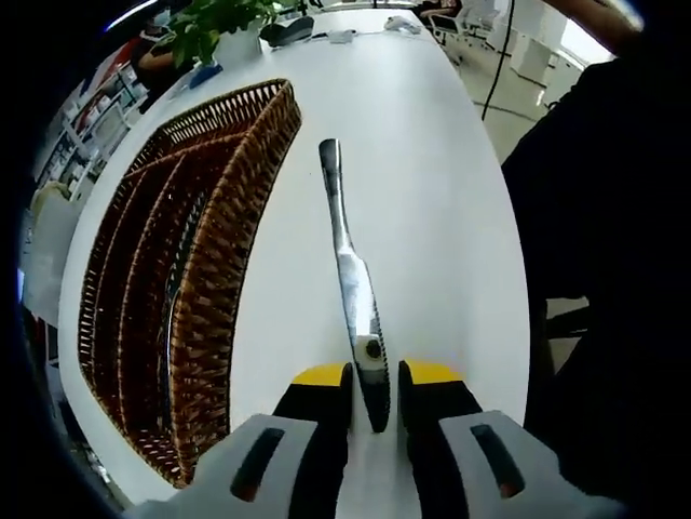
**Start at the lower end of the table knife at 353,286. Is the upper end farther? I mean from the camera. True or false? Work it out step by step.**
Ends: upper 324,140; lower 388,430
Axis, lower to upper (right, down, forward): (-0.18, -0.88, 0.43)
Result: True.

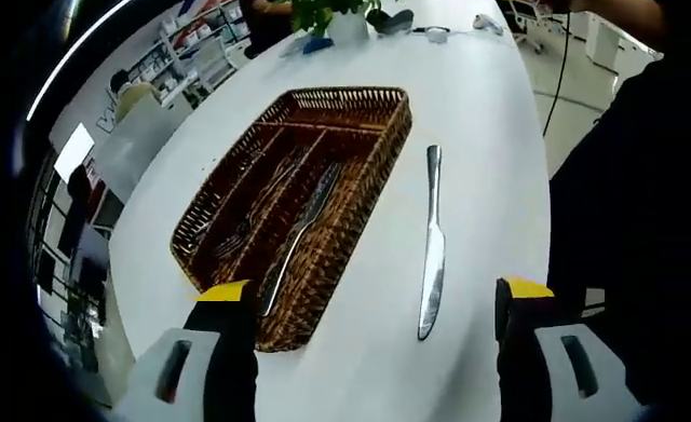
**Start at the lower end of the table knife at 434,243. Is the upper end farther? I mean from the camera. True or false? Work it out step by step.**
Ends: upper 432,145; lower 427,340
Axis, lower to upper (right, down, forward): (0.21, -0.86, 0.47)
Result: True.

